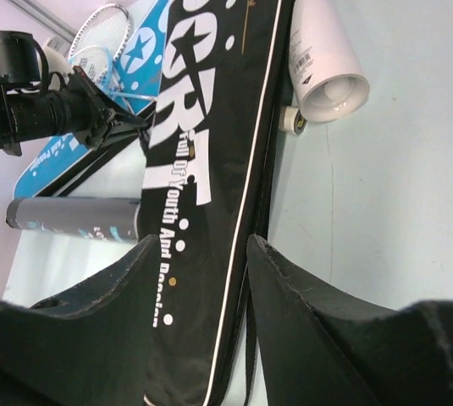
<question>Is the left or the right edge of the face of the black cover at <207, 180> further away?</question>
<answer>The left edge</answer>
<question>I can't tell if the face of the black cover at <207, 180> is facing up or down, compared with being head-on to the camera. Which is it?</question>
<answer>Up</answer>
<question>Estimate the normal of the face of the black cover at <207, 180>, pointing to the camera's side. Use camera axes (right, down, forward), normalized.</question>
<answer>(-0.62, -0.18, -0.76)</answer>
